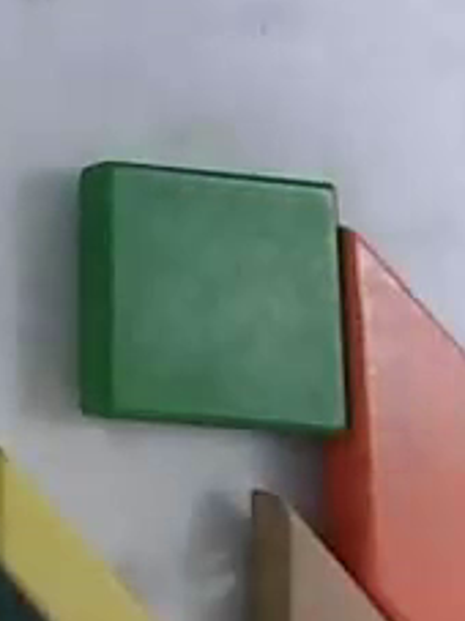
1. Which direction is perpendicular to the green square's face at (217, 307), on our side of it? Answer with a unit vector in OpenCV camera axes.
(0.52, -0.04, -0.85)
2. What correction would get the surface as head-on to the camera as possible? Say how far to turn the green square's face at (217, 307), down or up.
Turn it down by 3°
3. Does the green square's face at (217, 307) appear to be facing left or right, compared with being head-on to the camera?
Right
